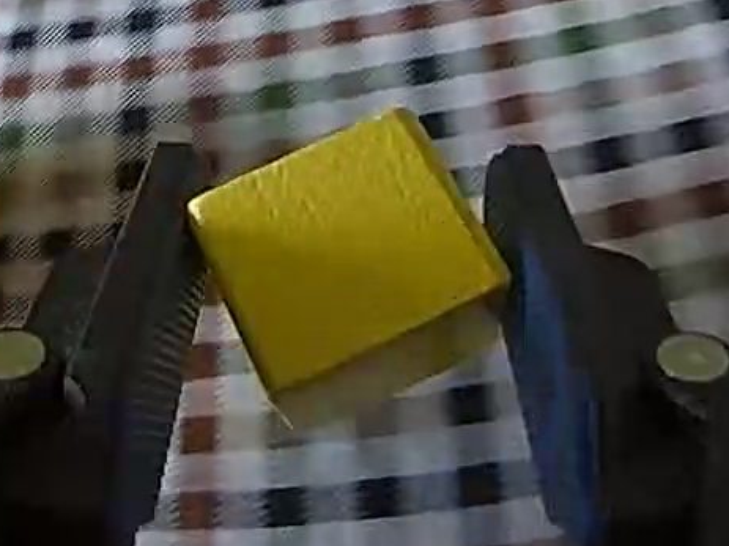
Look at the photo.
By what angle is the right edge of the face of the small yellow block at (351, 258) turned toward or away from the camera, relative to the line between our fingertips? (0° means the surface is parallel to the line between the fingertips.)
7 degrees toward

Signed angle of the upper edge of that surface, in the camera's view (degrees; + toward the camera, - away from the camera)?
-17

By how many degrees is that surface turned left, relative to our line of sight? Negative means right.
6

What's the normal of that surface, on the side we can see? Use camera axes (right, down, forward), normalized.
x=-0.09, y=-0.28, z=-0.96

